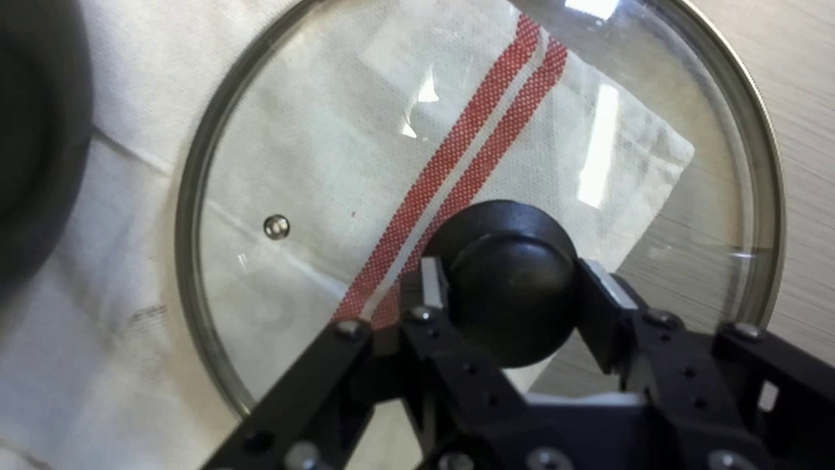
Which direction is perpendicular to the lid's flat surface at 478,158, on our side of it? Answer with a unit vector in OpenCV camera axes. [0.03, 0.20, -0.98]
